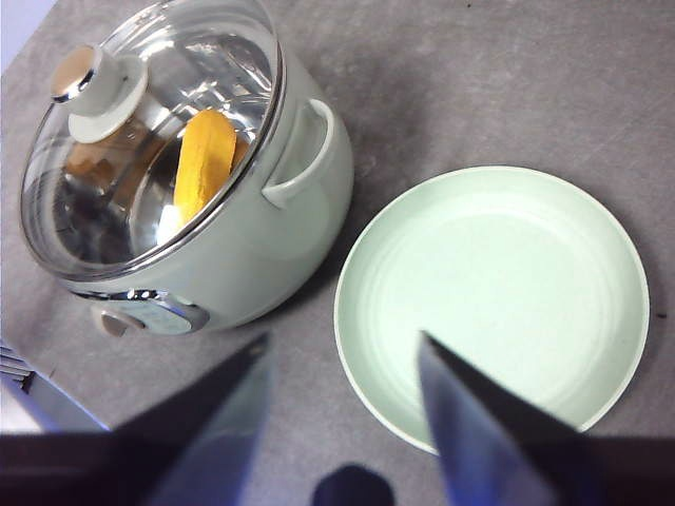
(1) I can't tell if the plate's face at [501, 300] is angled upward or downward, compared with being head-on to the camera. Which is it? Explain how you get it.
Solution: Normal (right, down, forward): (-0.42, -0.38, -0.82)
Result: up
